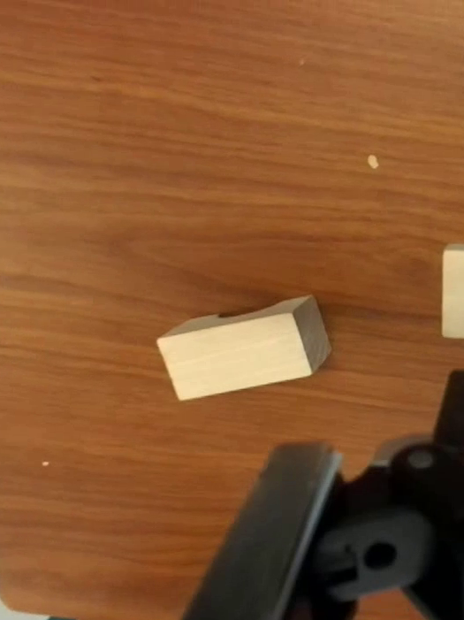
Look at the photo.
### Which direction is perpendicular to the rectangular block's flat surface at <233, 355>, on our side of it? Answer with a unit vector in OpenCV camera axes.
x=-0.41, y=0.30, z=-0.86

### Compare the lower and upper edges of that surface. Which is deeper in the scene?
lower

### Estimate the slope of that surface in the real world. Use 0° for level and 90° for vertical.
1°

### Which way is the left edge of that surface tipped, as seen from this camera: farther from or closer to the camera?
farther

